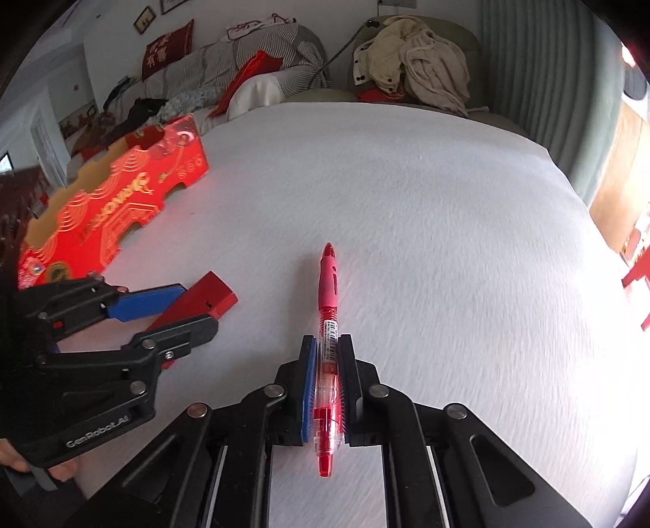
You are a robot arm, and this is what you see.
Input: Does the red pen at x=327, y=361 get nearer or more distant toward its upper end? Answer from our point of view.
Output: More distant
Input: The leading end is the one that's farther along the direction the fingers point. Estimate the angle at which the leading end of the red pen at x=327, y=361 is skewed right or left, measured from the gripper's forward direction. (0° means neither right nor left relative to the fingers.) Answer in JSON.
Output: {"direction": "right", "degrees": 1}
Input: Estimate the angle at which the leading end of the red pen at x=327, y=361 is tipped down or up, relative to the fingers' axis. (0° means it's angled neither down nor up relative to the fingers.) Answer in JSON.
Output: {"direction": "up", "degrees": 30}
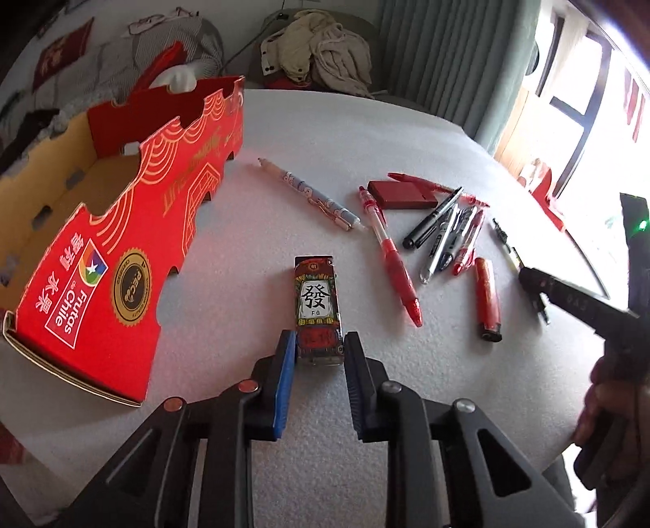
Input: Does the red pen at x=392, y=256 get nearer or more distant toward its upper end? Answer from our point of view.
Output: More distant
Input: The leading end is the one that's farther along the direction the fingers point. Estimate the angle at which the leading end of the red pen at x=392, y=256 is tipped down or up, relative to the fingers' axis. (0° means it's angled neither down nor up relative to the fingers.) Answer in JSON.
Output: {"direction": "up", "degrees": 38}
